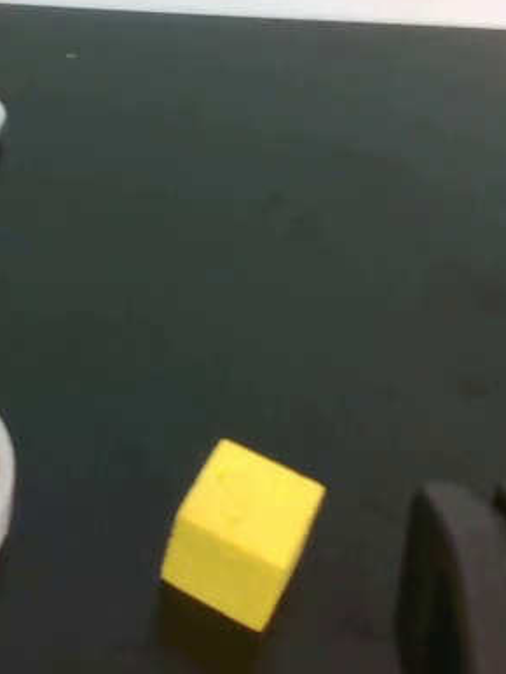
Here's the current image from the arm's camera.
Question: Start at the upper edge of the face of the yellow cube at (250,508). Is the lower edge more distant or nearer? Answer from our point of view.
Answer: Nearer

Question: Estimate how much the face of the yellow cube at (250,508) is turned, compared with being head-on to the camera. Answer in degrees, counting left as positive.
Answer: -18

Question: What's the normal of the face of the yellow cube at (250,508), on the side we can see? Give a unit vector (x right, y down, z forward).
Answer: x=0.24, y=-0.70, z=-0.67

